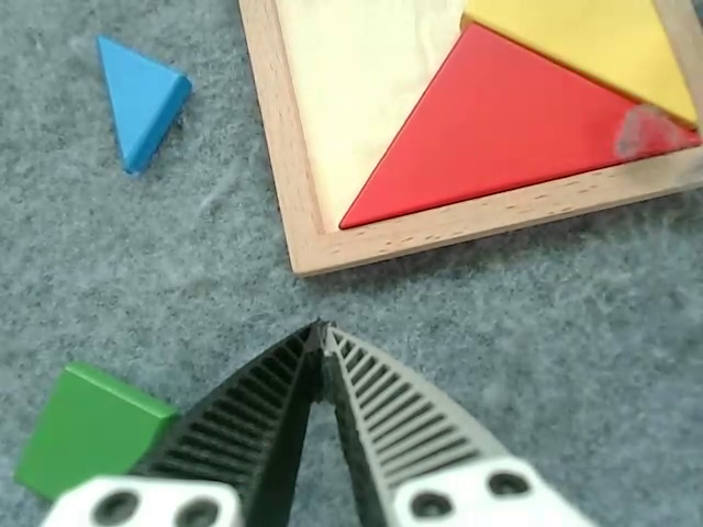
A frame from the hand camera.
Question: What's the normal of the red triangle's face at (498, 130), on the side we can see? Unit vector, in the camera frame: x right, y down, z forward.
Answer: x=-0.16, y=-0.15, z=-0.98

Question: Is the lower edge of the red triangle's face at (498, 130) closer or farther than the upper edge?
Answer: closer

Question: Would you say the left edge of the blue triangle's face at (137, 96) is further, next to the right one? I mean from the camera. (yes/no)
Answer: yes

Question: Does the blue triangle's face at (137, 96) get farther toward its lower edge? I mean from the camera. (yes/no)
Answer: no

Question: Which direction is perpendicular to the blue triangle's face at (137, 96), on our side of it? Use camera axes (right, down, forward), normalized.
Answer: x=-0.12, y=-0.15, z=-0.98

